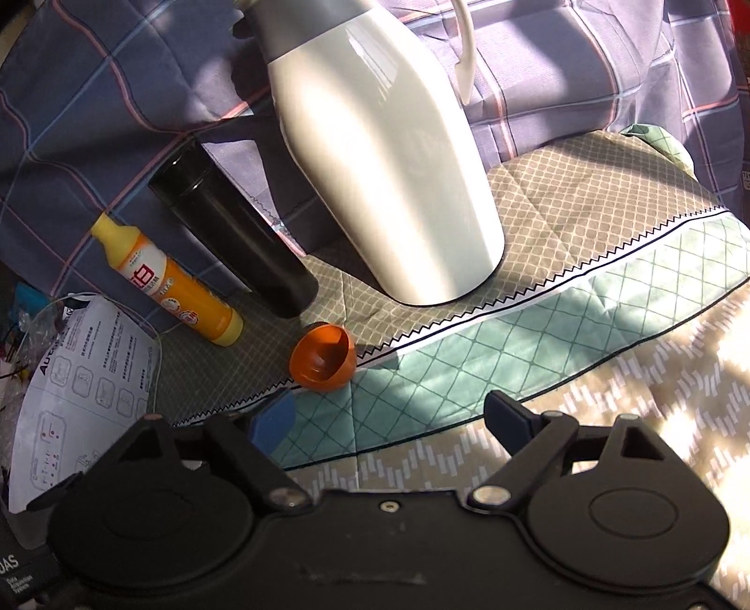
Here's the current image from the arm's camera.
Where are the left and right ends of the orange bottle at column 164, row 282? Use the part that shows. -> column 96, row 222 and column 237, row 338
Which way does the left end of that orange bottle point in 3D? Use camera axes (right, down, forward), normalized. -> [-0.47, -0.55, -0.69]
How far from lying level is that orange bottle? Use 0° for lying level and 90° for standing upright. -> 88 degrees
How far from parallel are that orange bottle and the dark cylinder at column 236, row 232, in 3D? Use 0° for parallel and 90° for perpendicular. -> 3 degrees
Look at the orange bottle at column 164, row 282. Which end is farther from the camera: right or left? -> the right end
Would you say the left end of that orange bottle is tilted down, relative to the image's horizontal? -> no
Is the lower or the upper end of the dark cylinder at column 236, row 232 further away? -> the lower end
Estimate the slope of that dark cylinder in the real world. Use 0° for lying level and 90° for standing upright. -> 89 degrees
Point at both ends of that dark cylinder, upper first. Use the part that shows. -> column 167, row 157 and column 308, row 305
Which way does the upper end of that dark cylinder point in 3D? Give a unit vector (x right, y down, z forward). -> [-0.43, -0.54, -0.72]
